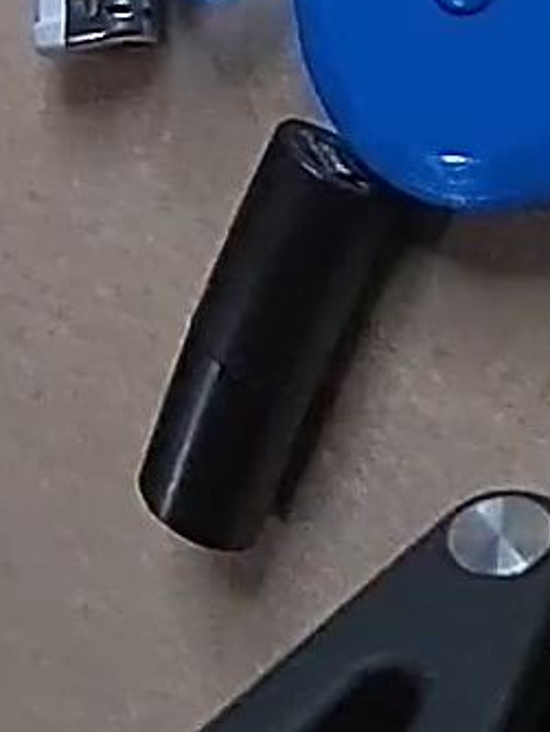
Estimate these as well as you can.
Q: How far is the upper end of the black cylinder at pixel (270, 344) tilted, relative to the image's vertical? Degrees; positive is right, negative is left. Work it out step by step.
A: Ends: upper (361, 148); lower (190, 544)
Result: 23
